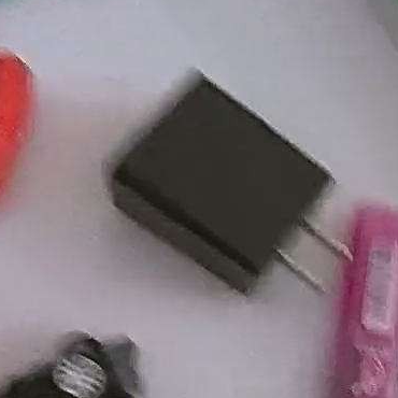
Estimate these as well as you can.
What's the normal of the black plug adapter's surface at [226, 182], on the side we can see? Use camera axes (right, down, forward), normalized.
(0.07, -0.35, -0.93)

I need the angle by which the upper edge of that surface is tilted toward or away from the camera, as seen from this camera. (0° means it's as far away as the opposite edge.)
22 degrees away from the camera.

